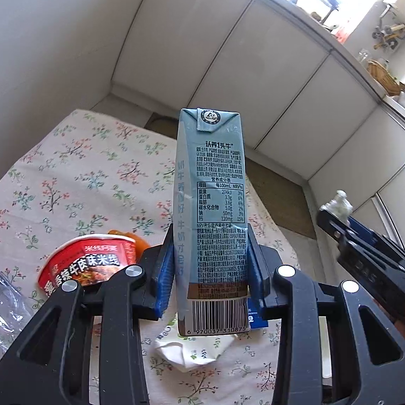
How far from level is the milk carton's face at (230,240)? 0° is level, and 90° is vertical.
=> 34 deg
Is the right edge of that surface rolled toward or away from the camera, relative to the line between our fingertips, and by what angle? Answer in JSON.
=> {"direction": "away", "degrees": 8}
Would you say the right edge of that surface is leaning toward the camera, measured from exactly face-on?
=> no
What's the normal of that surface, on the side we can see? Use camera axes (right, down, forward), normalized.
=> [0.11, -0.13, -0.99]
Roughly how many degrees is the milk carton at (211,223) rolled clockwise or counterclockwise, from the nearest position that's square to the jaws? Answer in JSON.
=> {"direction": "counterclockwise", "degrees": 1}
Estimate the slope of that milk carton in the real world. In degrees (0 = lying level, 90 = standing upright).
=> 26 deg
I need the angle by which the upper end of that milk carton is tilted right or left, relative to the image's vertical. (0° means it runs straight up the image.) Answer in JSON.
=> {"direction": "left", "degrees": 1}
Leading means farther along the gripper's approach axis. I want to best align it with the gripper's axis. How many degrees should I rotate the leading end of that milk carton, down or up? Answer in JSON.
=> {"turn": "down", "degrees": 61}
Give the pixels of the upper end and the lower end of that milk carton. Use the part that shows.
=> (210,108) and (212,336)
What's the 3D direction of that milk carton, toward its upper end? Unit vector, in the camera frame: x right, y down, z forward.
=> [0.00, -0.99, 0.13]
